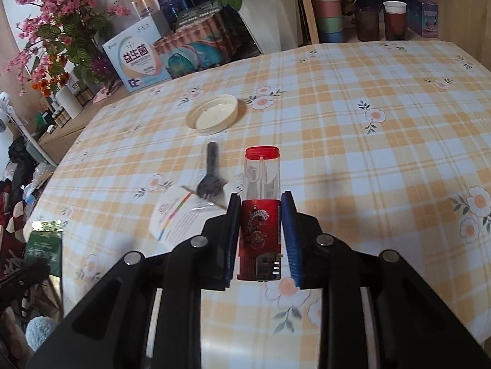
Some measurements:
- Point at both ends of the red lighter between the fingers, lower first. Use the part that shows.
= (260, 280) and (261, 146)
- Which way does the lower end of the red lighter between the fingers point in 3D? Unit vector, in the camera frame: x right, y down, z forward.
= [-0.04, 0.91, -0.41]
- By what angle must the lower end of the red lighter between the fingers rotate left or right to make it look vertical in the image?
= 0°.
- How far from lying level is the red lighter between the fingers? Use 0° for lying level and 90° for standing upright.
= 11°.
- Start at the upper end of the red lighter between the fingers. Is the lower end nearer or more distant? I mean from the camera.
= Nearer.
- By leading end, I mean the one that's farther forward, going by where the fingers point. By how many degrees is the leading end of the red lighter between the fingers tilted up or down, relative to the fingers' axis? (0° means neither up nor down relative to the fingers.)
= Up by 41°.
